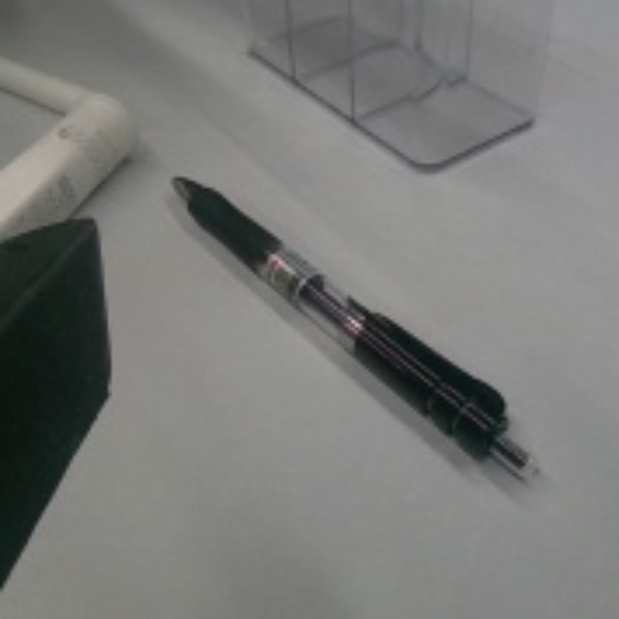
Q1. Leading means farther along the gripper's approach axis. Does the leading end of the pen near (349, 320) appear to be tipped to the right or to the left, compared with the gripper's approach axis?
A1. Left

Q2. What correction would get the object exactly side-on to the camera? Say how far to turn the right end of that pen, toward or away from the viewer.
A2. Turn it 33° away from the viewer

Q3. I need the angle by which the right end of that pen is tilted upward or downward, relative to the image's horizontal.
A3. 38° down

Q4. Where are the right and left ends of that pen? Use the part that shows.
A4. (538, 466) and (172, 182)

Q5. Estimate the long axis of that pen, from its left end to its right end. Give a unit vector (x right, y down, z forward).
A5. (0.66, 0.52, -0.54)

